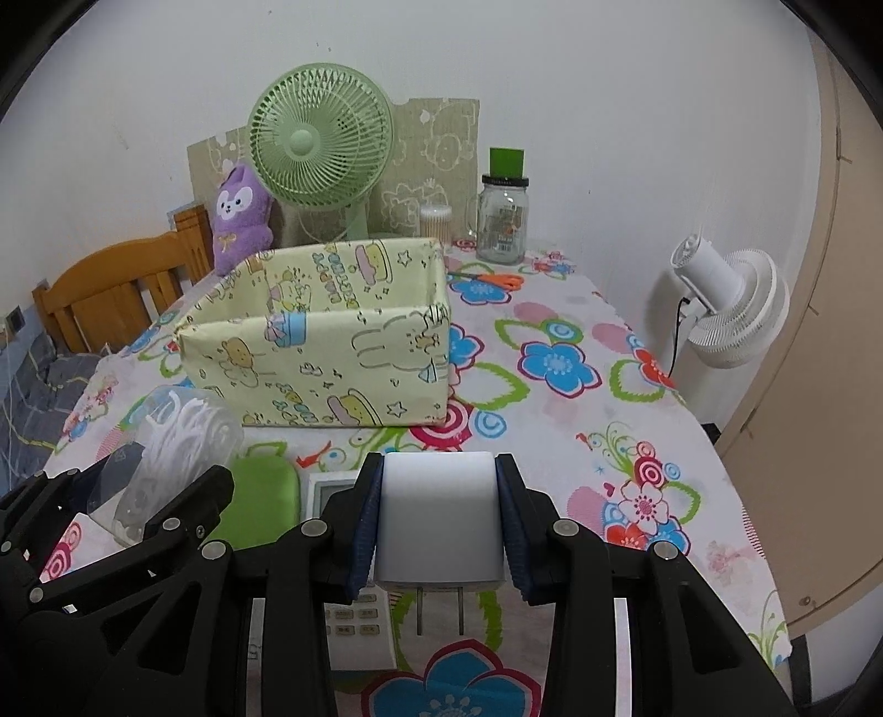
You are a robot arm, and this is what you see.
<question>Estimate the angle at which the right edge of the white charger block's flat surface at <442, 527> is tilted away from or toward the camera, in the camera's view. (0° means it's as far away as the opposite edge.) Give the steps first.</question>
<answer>Normal (right, down, forward): x=-0.04, y=-0.70, z=-0.71
Result: 2° toward the camera</answer>
